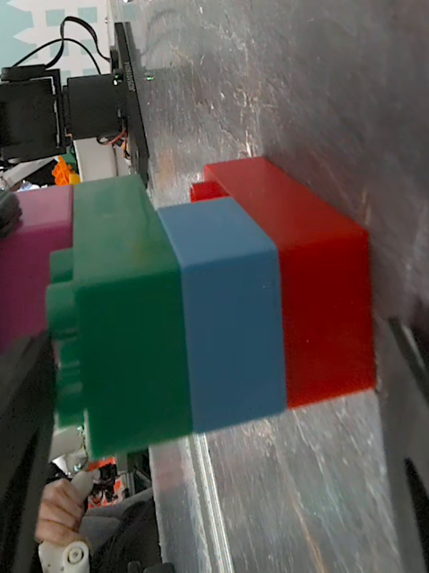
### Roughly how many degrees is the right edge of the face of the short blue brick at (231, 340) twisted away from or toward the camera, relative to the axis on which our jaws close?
15 degrees away from the camera

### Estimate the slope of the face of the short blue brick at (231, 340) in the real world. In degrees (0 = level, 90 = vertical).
89 degrees

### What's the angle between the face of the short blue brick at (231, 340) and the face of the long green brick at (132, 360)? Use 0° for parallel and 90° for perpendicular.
2 degrees

